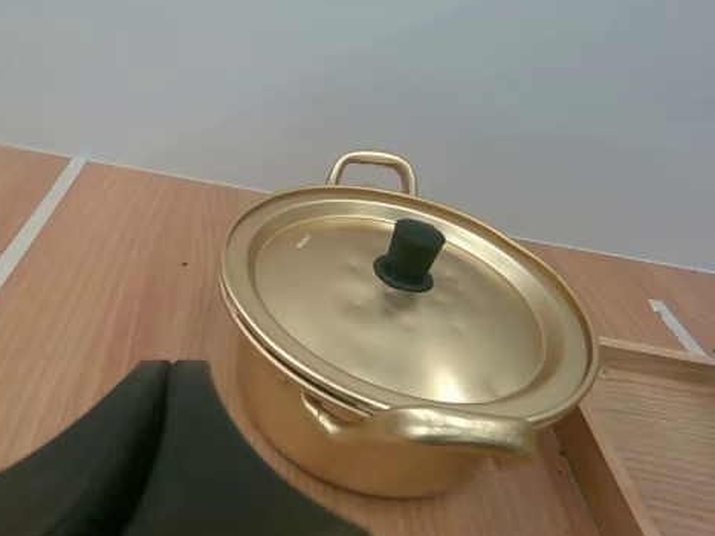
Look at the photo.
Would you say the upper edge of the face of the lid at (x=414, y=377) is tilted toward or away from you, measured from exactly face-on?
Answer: Away from me
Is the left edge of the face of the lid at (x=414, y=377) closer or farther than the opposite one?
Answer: Closer
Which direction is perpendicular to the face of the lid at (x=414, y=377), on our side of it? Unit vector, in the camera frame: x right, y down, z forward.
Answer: (0.24, -0.81, -0.54)
